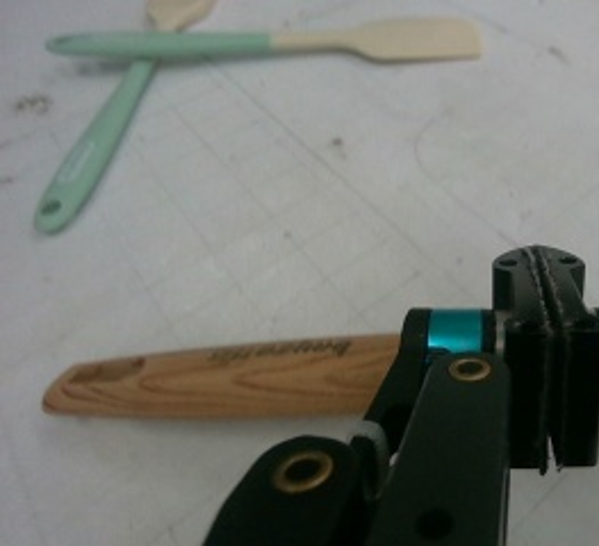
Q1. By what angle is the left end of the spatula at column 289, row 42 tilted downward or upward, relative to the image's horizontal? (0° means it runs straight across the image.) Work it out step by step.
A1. Ends: left column 48, row 46; right column 479, row 38
Result: down by 1 degree

